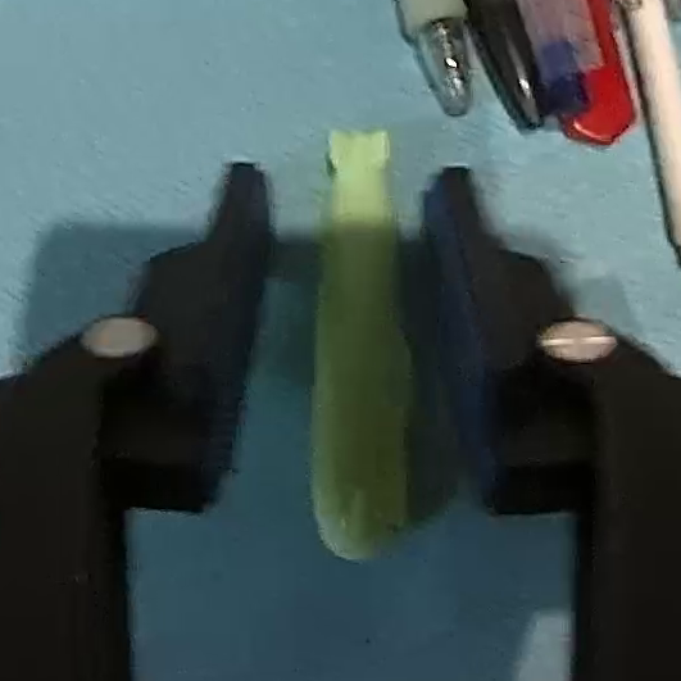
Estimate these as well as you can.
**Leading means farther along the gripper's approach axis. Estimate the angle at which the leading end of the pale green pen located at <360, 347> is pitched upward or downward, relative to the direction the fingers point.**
up by 44°

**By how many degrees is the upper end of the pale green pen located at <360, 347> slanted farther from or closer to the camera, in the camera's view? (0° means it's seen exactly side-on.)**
farther by 5°

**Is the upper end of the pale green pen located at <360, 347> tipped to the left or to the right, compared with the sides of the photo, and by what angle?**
0°

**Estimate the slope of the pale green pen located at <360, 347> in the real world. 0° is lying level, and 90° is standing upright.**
2°

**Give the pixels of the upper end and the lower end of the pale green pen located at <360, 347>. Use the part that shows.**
<361, 131> and <358, 559>

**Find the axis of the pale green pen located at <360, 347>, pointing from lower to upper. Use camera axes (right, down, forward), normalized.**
x=0.02, y=-1.00, z=0.09

